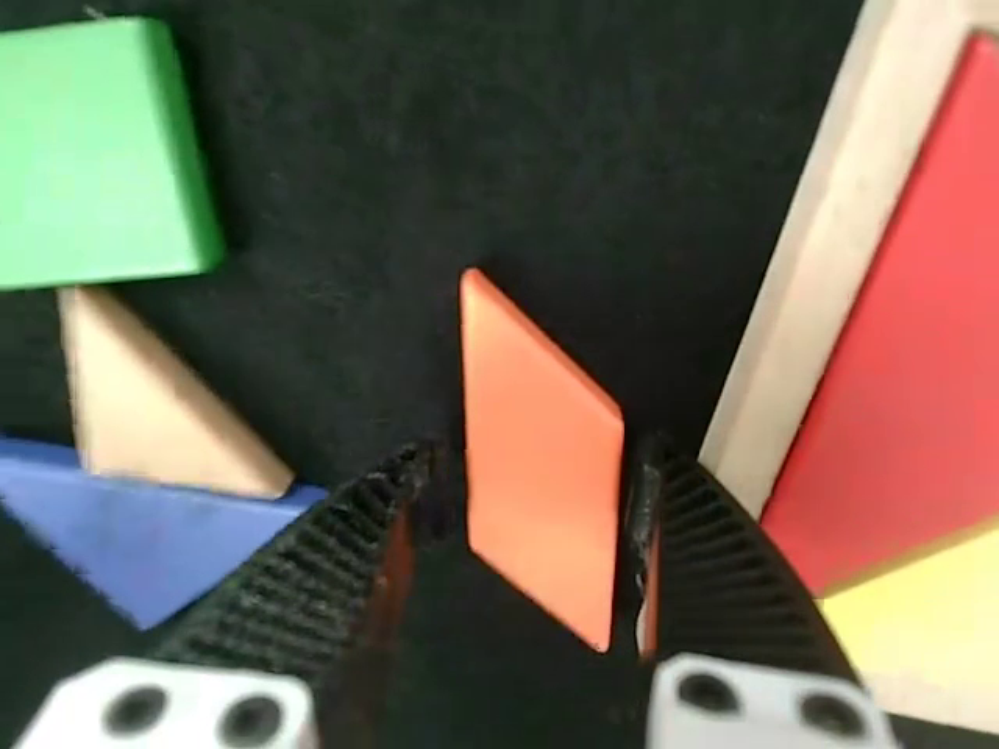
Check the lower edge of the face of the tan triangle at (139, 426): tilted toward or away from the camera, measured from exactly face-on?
away from the camera

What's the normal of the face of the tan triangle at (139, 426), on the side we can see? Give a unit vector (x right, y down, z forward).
x=-0.07, y=0.44, z=-0.89

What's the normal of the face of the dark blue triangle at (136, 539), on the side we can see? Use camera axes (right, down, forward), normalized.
x=-0.06, y=0.43, z=-0.90

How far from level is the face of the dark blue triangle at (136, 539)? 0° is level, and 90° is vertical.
1 deg

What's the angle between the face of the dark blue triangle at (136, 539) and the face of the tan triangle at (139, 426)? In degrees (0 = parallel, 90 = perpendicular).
1 deg

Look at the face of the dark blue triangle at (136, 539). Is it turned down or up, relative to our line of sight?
down

